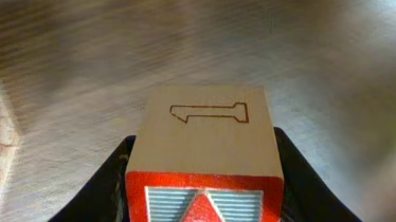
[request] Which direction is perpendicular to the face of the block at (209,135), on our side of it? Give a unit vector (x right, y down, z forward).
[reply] (0.01, -0.76, -0.65)
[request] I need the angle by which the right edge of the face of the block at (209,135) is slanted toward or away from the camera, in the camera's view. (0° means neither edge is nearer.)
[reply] 2 degrees away from the camera.
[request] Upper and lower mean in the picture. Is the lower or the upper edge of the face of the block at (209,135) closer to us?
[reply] The lower edge.
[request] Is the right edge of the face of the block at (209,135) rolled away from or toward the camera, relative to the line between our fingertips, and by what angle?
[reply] 0 degrees.
